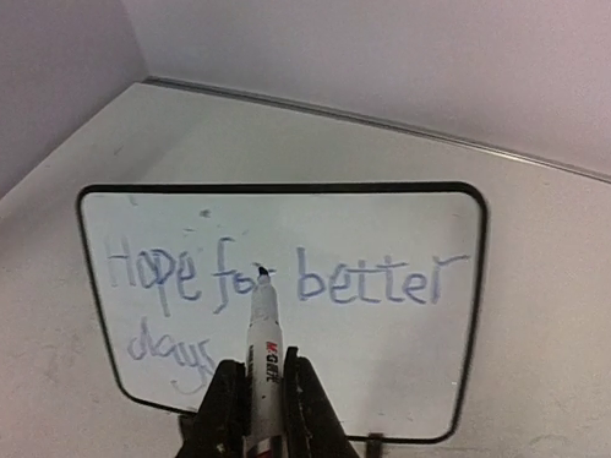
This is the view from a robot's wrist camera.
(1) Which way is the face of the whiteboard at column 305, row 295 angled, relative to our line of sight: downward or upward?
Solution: down
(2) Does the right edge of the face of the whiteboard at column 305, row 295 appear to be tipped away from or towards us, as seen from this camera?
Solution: towards
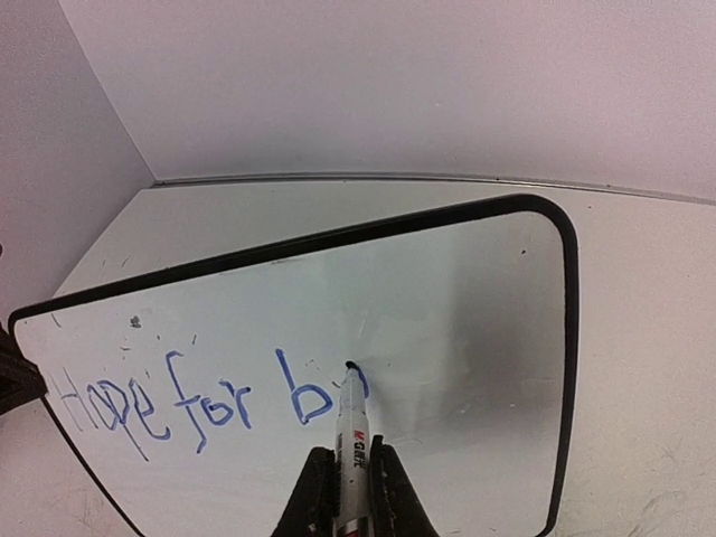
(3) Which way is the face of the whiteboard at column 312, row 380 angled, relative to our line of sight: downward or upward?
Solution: down
